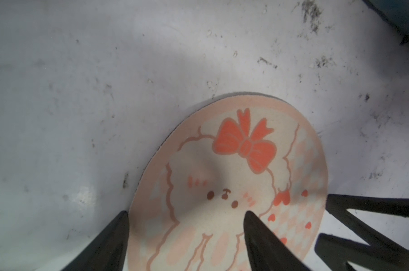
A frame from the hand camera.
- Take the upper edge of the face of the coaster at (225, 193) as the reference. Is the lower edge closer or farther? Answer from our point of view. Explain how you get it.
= Normal (right, down, forward): (0.38, 0.17, -0.91)
Result: Farther
